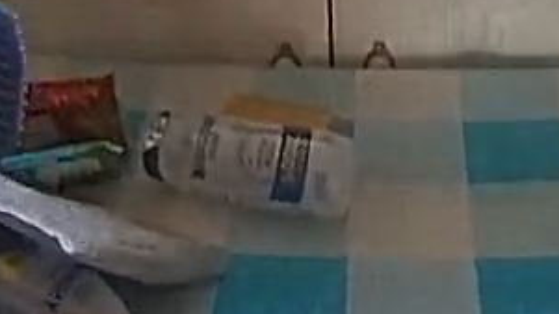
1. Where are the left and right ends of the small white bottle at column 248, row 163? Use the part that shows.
column 143, row 142 and column 353, row 181
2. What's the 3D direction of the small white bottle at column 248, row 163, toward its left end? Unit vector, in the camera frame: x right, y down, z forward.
[-0.95, -0.16, 0.26]
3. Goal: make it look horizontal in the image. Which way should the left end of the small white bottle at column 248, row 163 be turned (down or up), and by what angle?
turn it down by 10 degrees
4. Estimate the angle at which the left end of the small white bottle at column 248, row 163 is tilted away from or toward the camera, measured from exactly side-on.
away by 17 degrees
